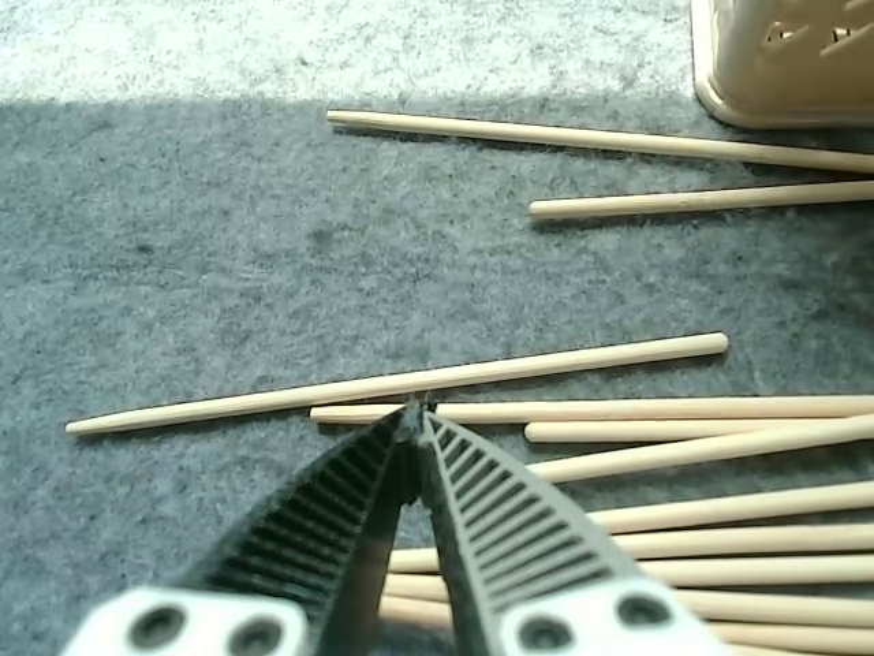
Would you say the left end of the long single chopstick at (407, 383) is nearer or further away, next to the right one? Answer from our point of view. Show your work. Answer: Ends: left (66, 429); right (728, 340)
Axis, right to left (right, down, forward): (-0.99, 0.14, 0.09)
Result: Further away
